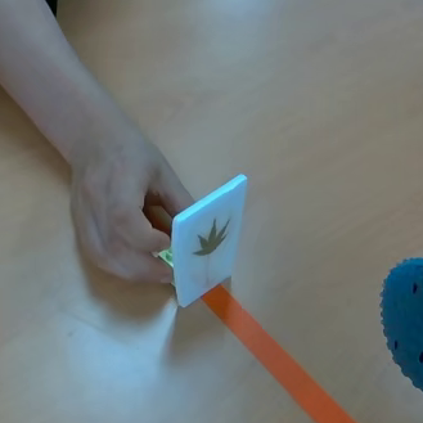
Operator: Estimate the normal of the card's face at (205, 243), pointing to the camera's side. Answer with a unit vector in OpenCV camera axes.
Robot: [0.69, 0.54, -0.49]
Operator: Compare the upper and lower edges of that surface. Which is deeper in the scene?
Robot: Lower.
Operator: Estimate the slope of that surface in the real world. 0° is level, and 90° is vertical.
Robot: 84 degrees.
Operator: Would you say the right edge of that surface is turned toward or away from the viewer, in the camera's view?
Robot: Away.
